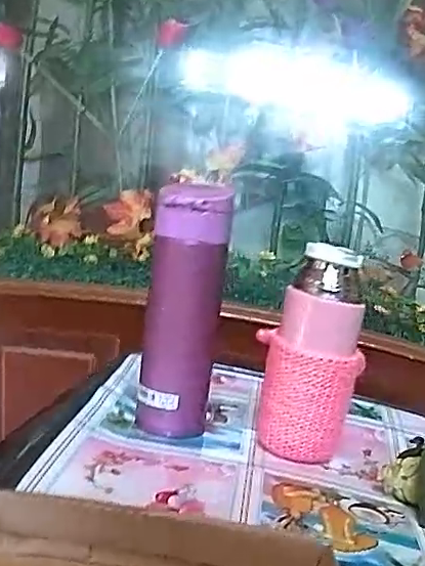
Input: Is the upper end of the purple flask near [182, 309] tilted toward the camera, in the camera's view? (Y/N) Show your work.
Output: Ends: upper [194, 182]; lower [170, 438]
Axis, lower to upper (right, down, forward): x=0.12, y=-0.99, z=-0.11
Result: Y
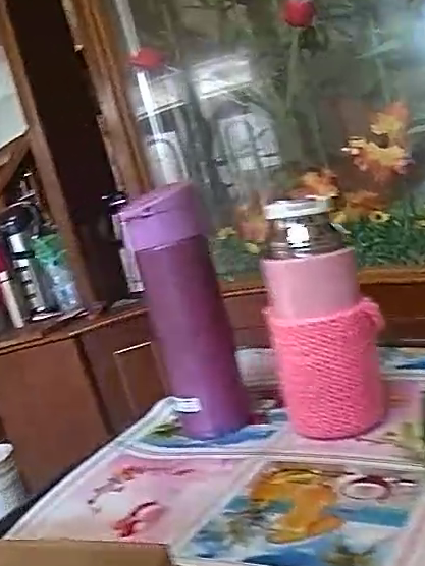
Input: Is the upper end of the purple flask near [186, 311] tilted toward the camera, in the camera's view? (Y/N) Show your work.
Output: Ends: upper [153, 189]; lower [220, 434]
Axis, lower to upper (right, down, forward): x=-0.24, y=-0.96, z=-0.13
Result: Y
